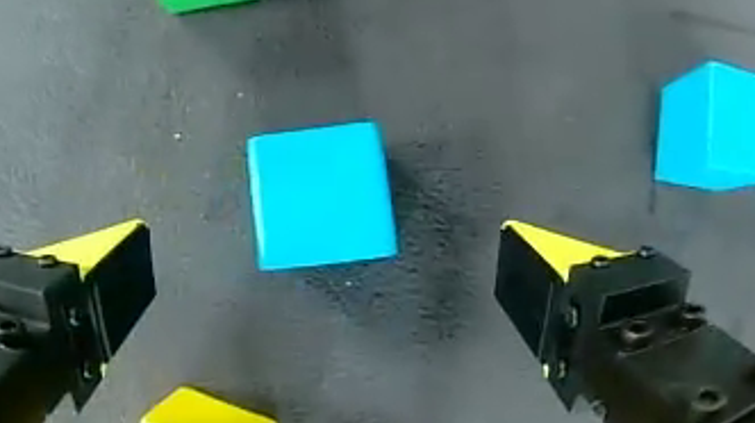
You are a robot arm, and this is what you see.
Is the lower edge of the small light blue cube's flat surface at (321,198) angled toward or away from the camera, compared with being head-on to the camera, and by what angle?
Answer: 5 degrees toward the camera
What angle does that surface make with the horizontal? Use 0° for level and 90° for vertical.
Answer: 3 degrees
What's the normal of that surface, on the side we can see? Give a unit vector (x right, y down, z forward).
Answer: [0.04, -0.06, -1.00]
